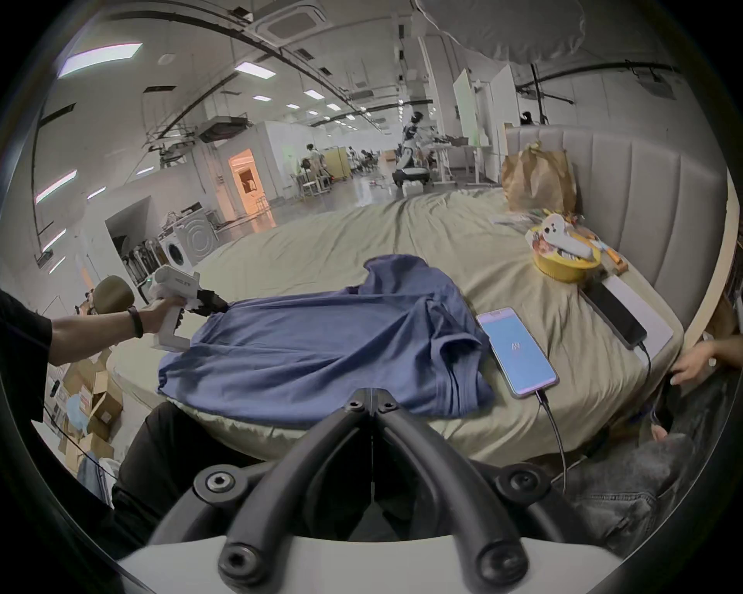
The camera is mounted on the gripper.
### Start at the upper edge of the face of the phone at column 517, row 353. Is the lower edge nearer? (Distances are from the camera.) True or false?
True

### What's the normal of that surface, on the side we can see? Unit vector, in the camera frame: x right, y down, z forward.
(-0.22, -0.79, -0.58)

